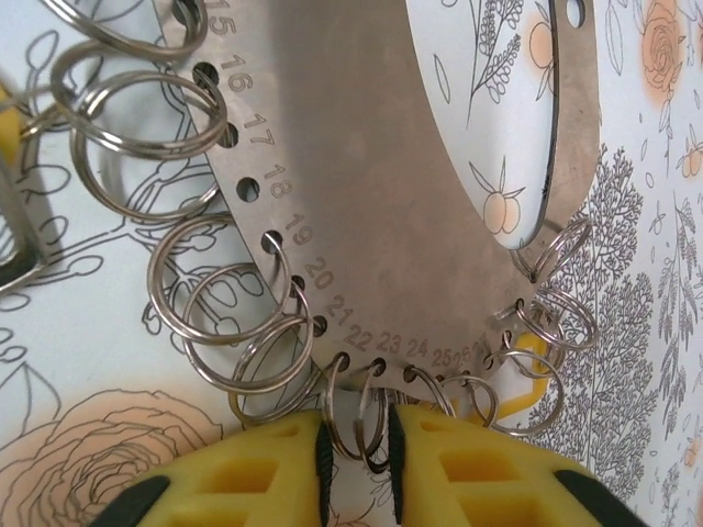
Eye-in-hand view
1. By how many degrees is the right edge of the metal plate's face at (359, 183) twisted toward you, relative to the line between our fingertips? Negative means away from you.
-32
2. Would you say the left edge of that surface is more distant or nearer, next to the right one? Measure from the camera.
nearer
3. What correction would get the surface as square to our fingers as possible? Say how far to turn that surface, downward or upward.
turn it downward by 21°
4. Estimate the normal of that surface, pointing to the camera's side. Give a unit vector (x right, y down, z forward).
x=0.52, y=0.06, z=-0.85
